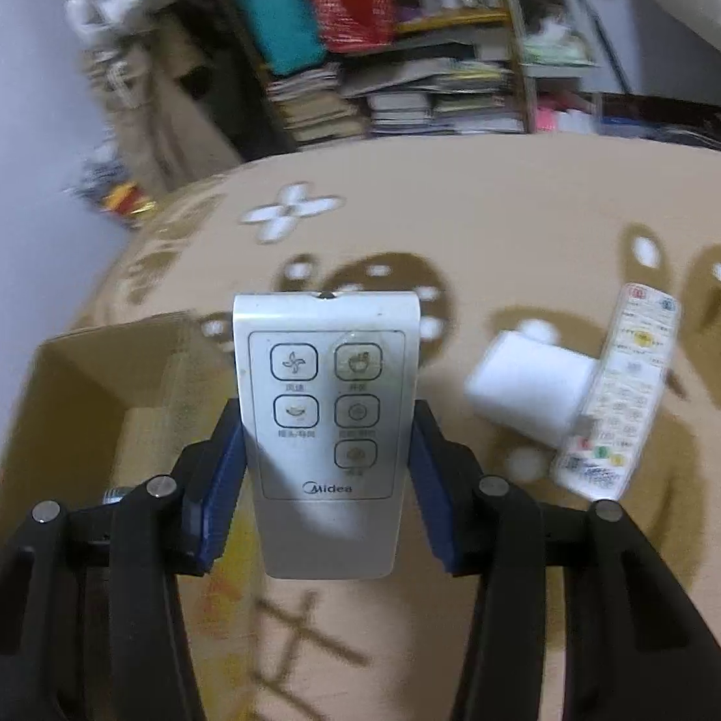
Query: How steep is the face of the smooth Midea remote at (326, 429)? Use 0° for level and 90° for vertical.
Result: 51 deg
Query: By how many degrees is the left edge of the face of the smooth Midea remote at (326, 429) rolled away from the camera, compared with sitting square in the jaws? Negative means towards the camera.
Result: 0
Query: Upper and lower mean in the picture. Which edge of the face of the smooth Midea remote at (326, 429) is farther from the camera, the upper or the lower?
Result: the lower edge
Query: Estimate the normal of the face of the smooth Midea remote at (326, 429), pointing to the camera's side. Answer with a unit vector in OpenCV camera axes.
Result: (0.09, 0.28, -0.96)
